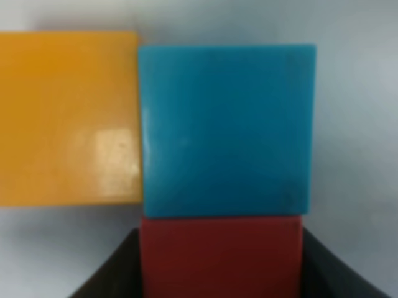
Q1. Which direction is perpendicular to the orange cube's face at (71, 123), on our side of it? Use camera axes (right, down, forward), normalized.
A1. [0.04, 0.15, -0.99]

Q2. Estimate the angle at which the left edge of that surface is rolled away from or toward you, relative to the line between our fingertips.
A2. 0 degrees.

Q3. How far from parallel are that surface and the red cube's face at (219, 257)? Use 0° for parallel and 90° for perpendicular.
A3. 2 degrees.

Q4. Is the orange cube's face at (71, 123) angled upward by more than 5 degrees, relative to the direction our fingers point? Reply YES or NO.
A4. YES

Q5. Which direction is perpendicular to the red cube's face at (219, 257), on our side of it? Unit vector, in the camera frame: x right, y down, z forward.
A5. [0.03, 0.18, -0.98]

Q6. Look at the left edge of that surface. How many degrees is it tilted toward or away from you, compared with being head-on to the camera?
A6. 5 degrees toward.

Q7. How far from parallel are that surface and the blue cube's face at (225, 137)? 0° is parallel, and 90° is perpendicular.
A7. 0 degrees.

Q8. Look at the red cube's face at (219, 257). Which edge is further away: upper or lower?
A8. Lower.

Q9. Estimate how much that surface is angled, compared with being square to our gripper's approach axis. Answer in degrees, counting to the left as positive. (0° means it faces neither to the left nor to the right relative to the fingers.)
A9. 0

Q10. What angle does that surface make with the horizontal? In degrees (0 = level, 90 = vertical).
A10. 1 degree.

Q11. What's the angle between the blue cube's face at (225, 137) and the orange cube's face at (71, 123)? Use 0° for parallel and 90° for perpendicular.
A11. 2 degrees.

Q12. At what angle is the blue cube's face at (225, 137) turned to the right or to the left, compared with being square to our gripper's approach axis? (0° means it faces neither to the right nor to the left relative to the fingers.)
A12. 0 degrees.

